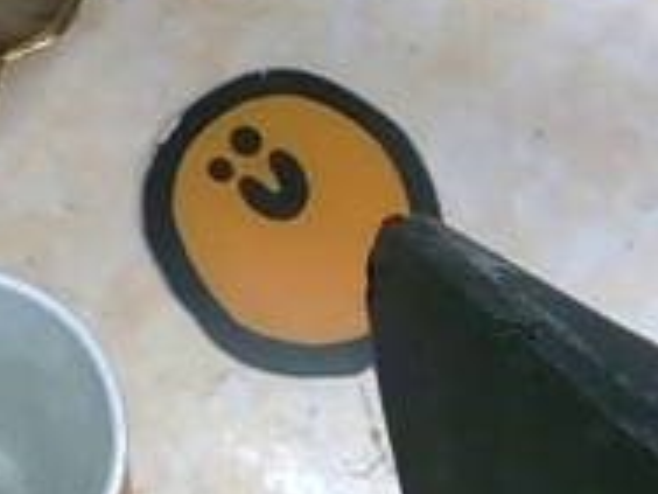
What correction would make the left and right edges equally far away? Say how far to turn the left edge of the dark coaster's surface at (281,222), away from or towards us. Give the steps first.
Normal (right, down, forward): x=0.20, y=-0.39, z=-0.90
Result: Turn it 11 degrees away from us.
